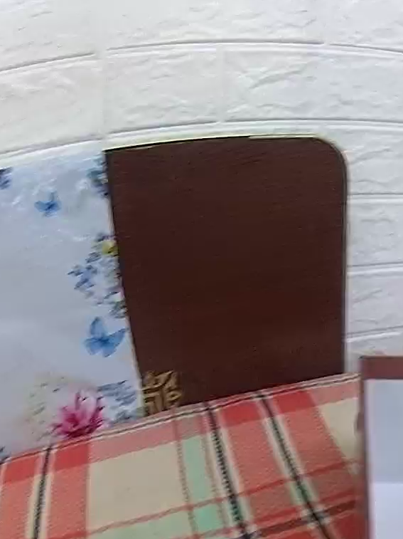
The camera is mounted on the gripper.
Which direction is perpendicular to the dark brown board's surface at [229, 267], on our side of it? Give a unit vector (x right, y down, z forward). [0.18, 0.21, -0.96]
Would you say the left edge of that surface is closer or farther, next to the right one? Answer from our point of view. Closer.
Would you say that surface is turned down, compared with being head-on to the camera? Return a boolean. True
